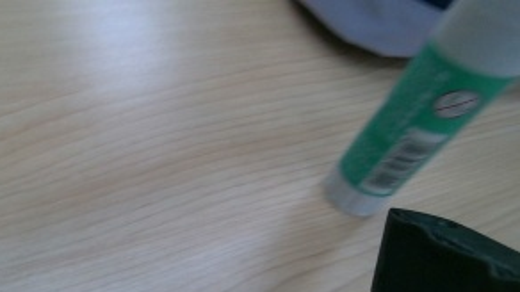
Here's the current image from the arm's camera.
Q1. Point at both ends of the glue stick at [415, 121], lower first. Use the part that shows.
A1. [341, 210] and [518, 0]

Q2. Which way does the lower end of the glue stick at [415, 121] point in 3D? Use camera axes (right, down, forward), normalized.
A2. [-0.28, 0.70, 0.65]

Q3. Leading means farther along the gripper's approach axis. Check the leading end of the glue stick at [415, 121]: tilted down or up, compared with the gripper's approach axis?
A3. Down

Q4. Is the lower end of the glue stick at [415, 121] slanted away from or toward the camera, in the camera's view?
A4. Away

